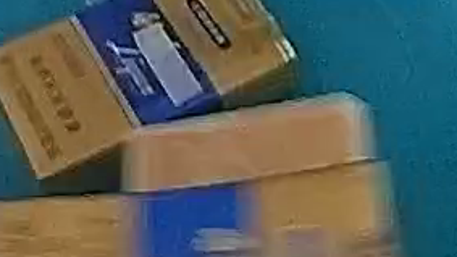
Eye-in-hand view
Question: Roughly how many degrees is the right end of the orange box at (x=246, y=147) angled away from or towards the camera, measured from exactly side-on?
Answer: towards the camera by 1°

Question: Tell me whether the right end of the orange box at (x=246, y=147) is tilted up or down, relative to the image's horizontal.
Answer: up

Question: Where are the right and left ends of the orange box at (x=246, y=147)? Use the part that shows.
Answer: (x=372, y=123) and (x=119, y=165)

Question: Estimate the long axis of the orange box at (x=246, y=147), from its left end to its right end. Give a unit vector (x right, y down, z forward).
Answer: (0.99, -0.16, -0.03)

